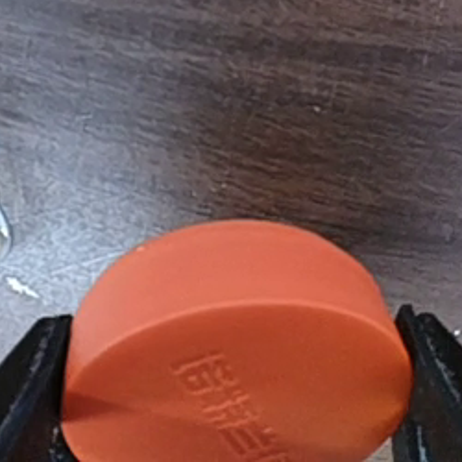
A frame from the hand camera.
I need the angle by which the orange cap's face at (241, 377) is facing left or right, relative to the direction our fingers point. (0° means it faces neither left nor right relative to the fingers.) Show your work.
Normal (right, down, forward): x=0.10, y=0.52, z=-0.85
Fingers: x=0.00, y=-0.69, z=0.73
Result: right by 6 deg
